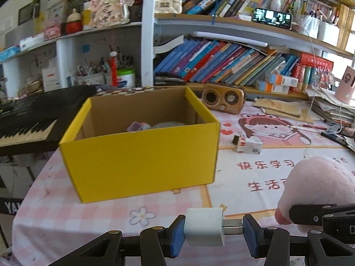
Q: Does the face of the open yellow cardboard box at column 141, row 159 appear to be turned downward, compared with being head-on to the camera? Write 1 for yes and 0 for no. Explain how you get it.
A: Normal (right, down, forward): (0.19, 0.46, -0.87)
Result: 1
